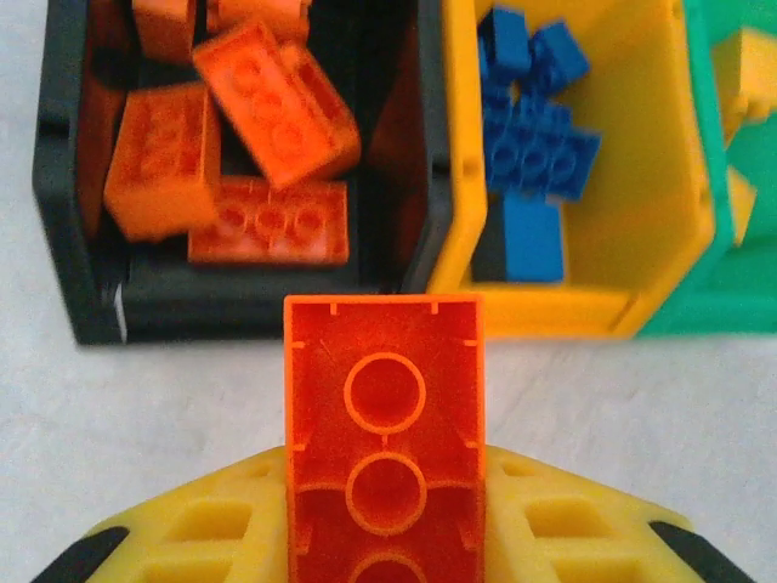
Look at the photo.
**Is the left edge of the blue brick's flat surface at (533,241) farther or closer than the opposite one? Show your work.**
Normal (right, down, forward): [0.34, -0.17, -0.93]
Result: closer

